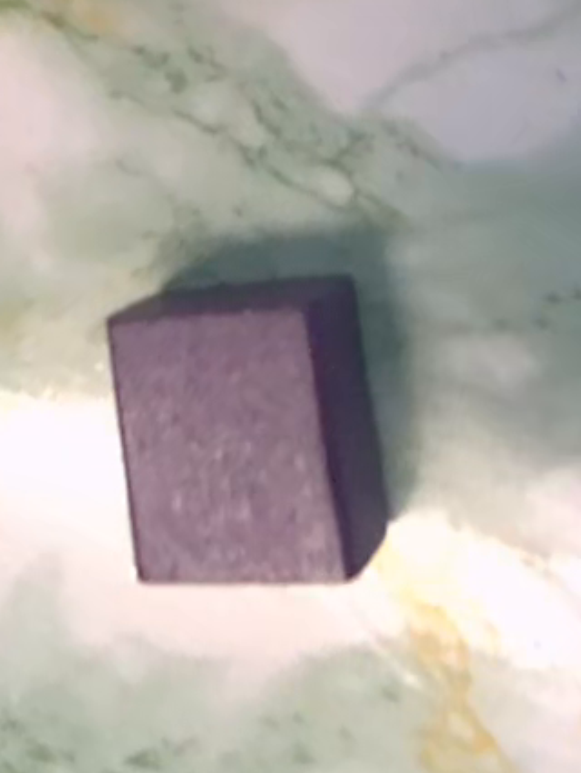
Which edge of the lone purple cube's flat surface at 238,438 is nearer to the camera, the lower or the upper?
Upper.
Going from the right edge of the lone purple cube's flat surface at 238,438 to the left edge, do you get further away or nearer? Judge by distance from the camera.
Further away.
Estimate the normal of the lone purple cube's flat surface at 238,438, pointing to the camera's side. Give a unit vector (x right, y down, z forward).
(-0.34, 0.26, -0.90)
